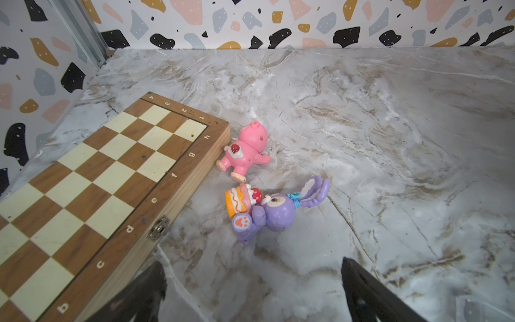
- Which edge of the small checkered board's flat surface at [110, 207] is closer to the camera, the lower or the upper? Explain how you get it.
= Normal (right, down, forward): x=0.04, y=-0.59, z=-0.81
Result: lower
